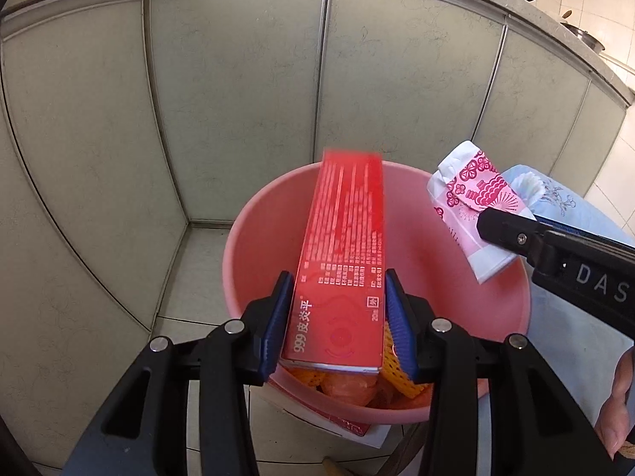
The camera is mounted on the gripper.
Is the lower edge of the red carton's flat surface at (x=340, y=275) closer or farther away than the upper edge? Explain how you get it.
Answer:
Normal (right, down, forward): (-0.03, -0.53, -0.85)
Result: Closer.
